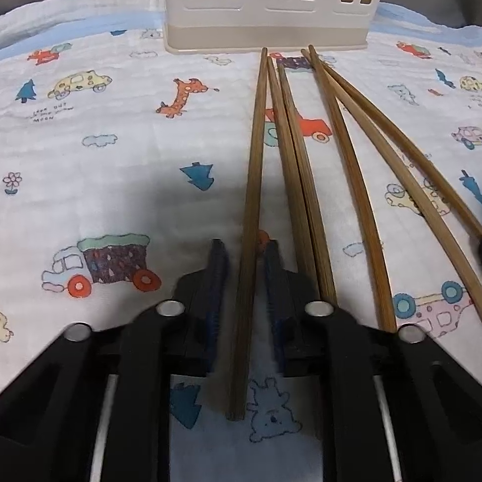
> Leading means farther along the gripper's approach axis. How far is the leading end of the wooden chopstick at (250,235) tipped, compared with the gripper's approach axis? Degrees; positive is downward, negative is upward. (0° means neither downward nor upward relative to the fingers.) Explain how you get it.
Ends: upper (263,48); lower (235,420)
Axis, lower to upper (right, down, forward): x=0.08, y=-0.90, z=0.43
Fingers: x=0.00, y=-0.47, z=0.88
Result: -36
